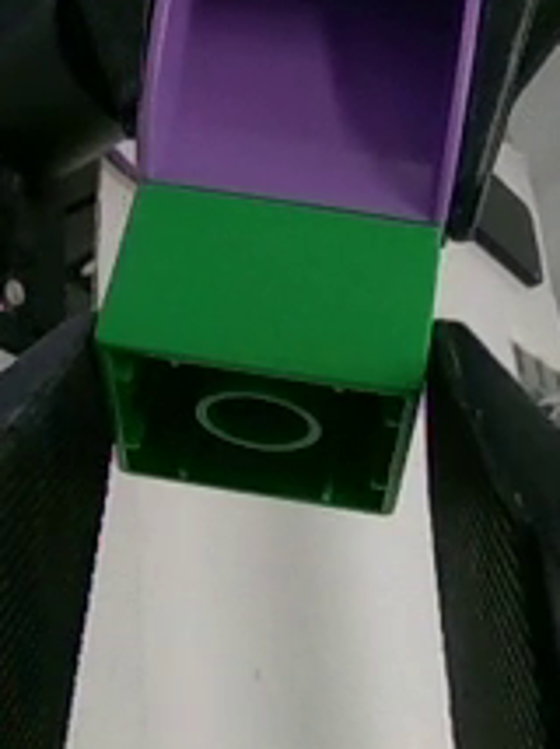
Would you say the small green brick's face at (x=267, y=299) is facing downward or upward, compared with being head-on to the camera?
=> upward
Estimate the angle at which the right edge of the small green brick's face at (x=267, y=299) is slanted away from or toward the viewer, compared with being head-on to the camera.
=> 2 degrees toward the viewer
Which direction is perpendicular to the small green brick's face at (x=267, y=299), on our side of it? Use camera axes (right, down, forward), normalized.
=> [-0.03, -0.30, -0.95]
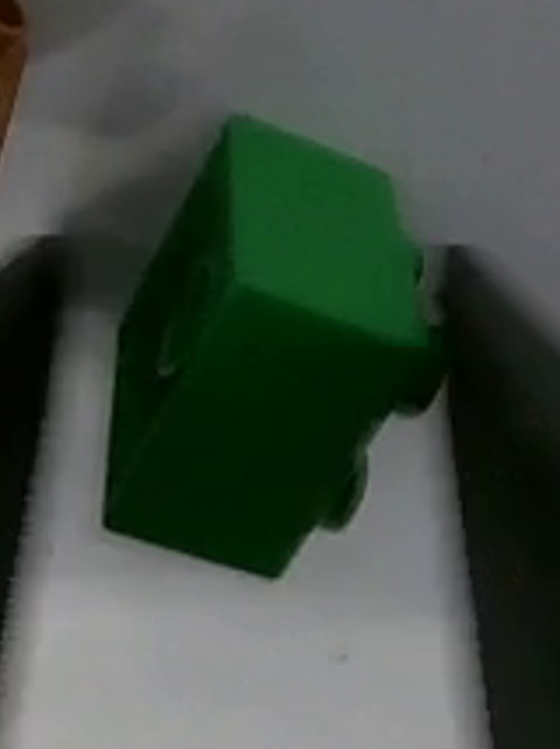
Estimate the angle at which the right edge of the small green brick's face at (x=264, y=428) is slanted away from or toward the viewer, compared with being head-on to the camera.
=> 1 degree away from the viewer
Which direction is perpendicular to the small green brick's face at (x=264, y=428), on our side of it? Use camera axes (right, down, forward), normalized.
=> [0.02, 0.61, -0.79]
